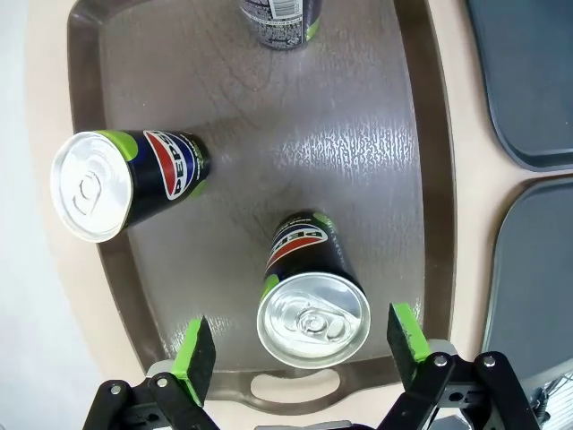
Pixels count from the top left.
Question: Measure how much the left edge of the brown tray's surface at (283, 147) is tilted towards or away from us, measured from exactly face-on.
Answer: 3° away

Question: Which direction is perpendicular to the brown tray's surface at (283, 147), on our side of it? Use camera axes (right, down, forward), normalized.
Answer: x=-0.05, y=0.23, z=-0.97

